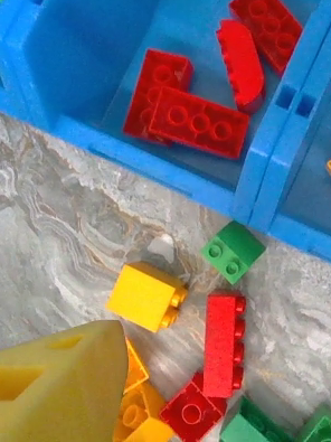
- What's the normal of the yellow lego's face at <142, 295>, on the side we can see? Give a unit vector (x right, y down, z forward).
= (-0.27, -0.02, -0.96)
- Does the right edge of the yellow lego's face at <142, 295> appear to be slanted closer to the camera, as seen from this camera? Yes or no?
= yes
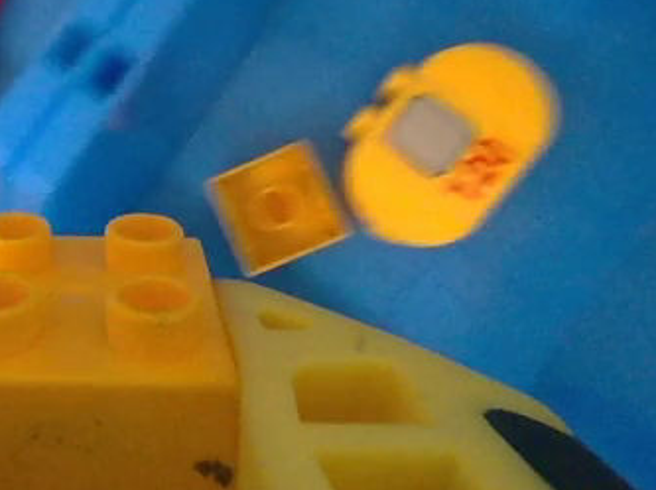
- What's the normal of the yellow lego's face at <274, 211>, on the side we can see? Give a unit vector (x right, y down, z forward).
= (0.06, 0.12, -0.99)
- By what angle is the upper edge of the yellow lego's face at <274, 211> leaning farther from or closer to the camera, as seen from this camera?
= closer by 4°
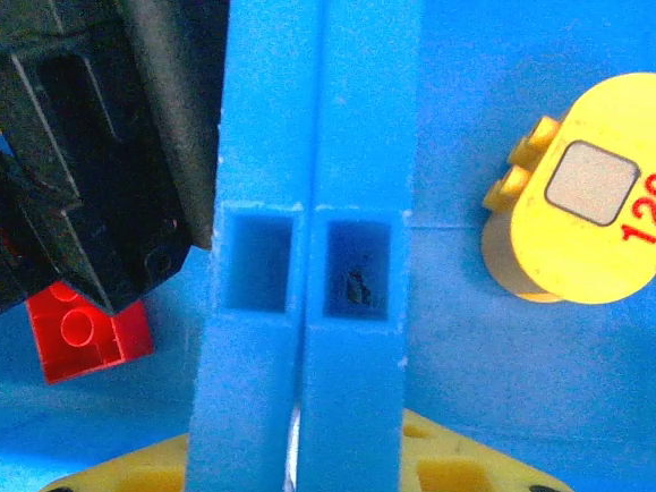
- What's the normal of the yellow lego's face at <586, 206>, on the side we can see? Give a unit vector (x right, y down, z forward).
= (-0.09, -0.05, -0.99)
